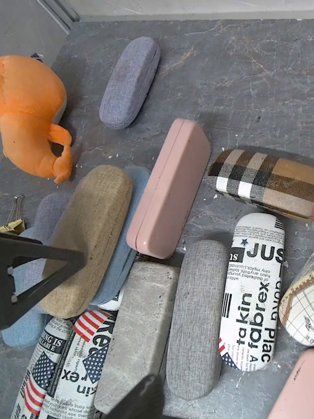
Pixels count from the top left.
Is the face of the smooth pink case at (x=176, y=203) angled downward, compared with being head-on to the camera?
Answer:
Yes.
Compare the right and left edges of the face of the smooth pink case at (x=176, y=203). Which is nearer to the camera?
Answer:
Left.
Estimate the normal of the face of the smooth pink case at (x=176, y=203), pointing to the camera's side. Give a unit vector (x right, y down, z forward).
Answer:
x=0.79, y=0.24, z=-0.57
